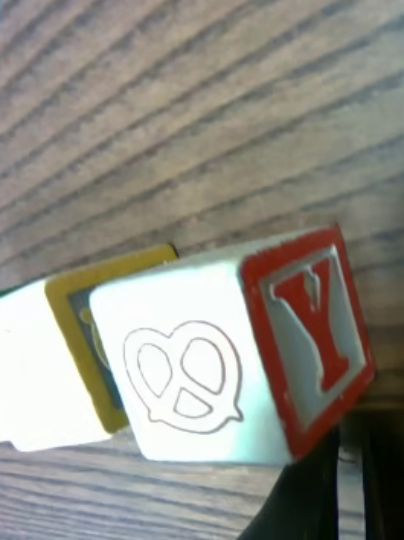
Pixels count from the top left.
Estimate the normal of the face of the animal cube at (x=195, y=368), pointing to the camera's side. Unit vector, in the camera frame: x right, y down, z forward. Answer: [-0.62, 0.22, -0.75]
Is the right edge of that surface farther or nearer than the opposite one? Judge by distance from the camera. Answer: Nearer
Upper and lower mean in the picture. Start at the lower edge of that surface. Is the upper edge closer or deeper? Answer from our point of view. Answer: Closer
